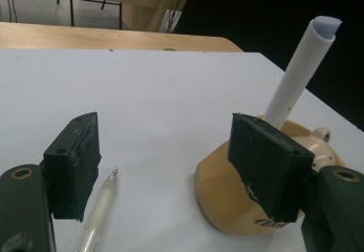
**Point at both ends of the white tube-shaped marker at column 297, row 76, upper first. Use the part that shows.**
column 332, row 17 and column 269, row 124

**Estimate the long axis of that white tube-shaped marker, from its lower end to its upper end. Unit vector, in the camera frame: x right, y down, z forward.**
[0.16, -0.72, -0.67]

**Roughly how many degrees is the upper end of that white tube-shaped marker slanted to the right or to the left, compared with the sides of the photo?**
right by 30°

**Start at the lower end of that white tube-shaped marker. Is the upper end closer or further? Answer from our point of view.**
closer

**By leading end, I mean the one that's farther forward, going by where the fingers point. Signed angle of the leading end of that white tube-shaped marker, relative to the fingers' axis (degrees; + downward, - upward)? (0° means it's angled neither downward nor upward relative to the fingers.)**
64

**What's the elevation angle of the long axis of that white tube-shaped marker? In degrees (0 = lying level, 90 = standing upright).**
74°

